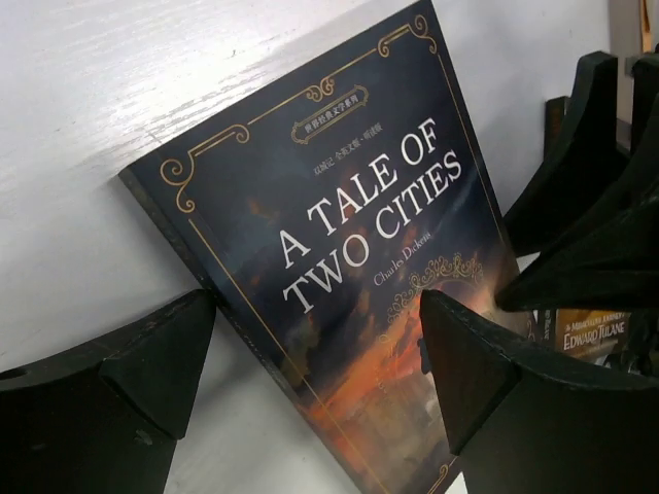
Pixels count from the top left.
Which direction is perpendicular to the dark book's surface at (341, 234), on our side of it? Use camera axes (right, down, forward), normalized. x=0.53, y=0.09, z=-0.84
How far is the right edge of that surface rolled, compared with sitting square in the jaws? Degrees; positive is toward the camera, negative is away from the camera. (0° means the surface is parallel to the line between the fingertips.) -33
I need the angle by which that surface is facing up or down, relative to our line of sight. 4° down.
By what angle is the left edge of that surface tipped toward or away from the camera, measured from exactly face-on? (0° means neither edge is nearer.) 34° toward.
